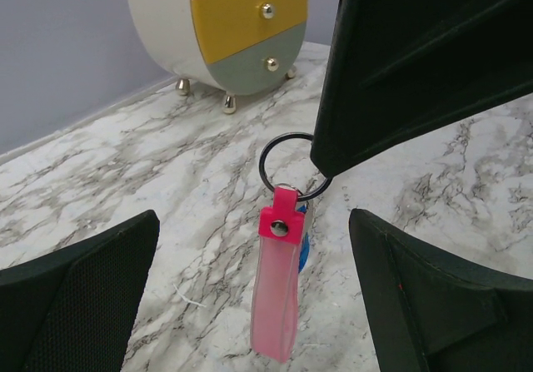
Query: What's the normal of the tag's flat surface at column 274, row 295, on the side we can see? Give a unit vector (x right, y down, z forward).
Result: [-0.29, 0.47, -0.83]
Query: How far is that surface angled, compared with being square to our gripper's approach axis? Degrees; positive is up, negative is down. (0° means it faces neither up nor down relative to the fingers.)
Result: 23
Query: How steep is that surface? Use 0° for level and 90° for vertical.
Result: 76°.
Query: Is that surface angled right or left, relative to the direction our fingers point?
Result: Left.
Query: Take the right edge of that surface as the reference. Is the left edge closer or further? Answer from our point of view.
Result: Further.
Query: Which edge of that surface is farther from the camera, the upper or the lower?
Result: Lower.
